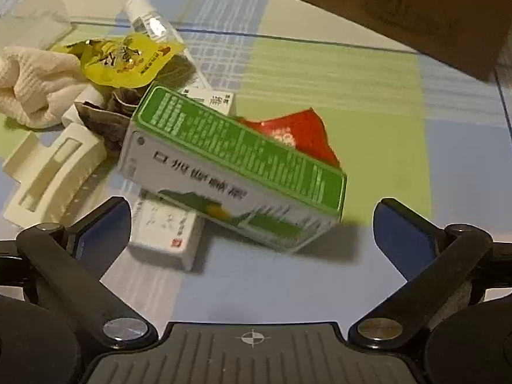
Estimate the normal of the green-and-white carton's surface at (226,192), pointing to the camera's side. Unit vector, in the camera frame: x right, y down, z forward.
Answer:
x=-0.22, y=0.79, z=-0.57
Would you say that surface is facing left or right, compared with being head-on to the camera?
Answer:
Left
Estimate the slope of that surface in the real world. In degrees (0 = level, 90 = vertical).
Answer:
84 degrees
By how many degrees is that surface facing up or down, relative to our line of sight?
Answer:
Down by 55 degrees
